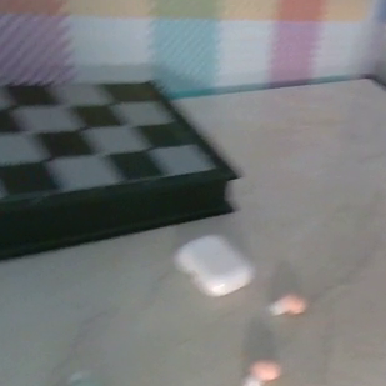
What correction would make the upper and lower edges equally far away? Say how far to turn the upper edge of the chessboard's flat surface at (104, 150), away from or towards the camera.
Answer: Turn it towards the camera by 57 deg
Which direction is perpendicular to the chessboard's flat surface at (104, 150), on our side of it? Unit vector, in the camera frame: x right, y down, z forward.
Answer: (0.08, -0.81, -0.59)
